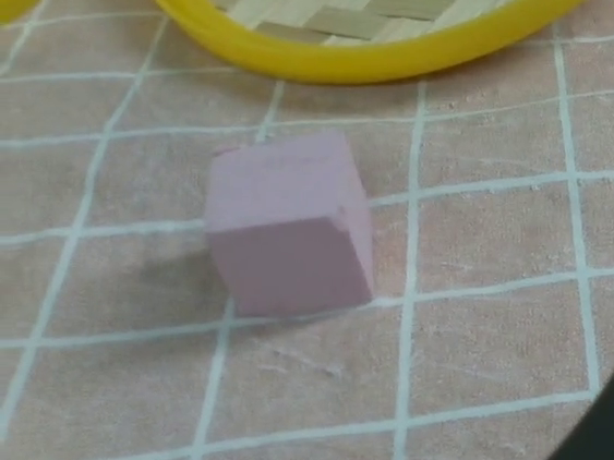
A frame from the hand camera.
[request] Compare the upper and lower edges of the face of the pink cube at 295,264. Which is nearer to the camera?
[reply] the upper edge
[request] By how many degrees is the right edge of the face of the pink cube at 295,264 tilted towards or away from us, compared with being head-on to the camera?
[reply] towards us by 6°
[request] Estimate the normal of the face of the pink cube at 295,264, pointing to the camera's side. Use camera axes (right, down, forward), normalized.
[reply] [-0.06, 0.70, -0.71]
